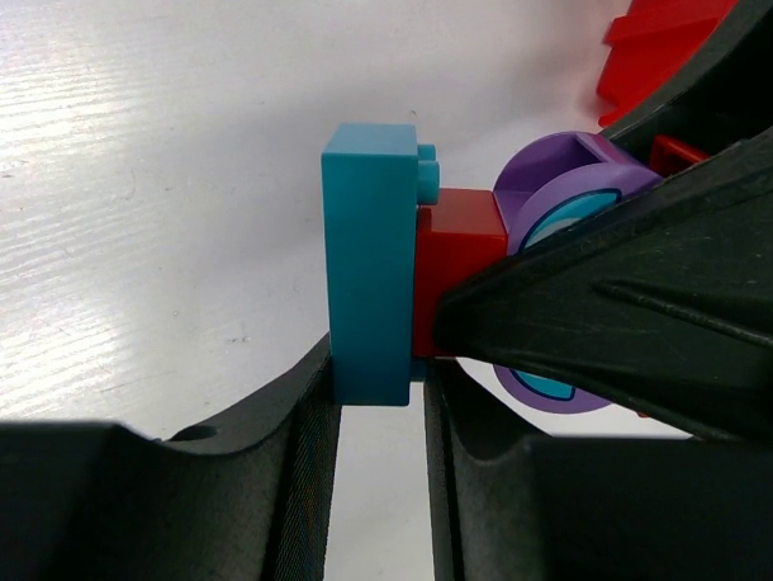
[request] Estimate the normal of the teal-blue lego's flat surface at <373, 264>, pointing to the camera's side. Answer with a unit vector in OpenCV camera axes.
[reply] [-0.03, 0.42, -0.91]
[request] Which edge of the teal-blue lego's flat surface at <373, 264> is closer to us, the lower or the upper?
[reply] upper
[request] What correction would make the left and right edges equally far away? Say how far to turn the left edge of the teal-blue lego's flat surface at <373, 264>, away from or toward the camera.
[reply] turn it toward the camera by 4 degrees
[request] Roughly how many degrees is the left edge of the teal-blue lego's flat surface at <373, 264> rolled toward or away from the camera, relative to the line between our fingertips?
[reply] toward by 1 degree
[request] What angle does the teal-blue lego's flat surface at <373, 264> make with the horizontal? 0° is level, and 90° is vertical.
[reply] 26 degrees
